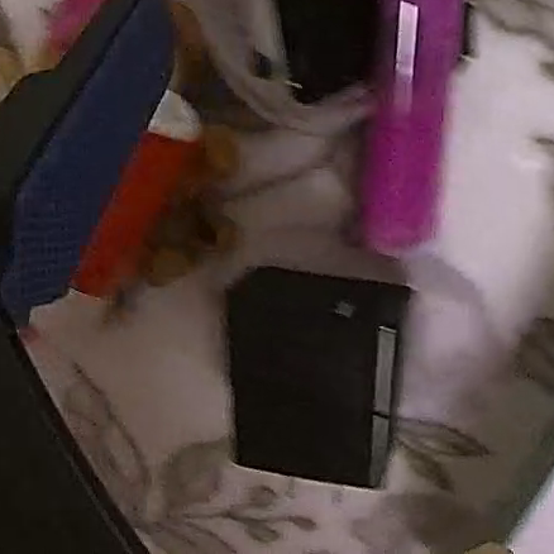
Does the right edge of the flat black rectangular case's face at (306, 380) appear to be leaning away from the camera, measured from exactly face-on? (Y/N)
N

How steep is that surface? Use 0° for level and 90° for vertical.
7 degrees

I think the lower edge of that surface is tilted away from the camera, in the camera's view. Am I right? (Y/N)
Y

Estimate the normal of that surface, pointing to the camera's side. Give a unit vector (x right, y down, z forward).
x=-0.26, y=0.36, z=-0.90

